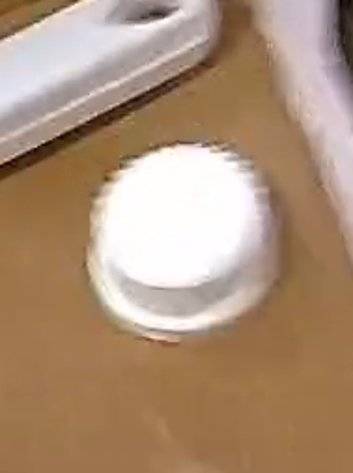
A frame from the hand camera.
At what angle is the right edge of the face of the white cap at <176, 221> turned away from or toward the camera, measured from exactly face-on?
10° toward.
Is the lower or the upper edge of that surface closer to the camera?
Lower.
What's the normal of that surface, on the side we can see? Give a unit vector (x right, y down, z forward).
x=-0.13, y=-0.57, z=-0.81
